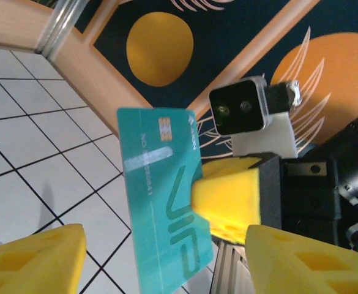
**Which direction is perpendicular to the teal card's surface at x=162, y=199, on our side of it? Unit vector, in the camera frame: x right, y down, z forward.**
x=0.76, y=-0.08, z=-0.64

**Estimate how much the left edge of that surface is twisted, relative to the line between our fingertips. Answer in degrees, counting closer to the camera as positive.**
46

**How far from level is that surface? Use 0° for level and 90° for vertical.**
37 degrees

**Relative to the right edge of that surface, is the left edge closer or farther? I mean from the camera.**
closer

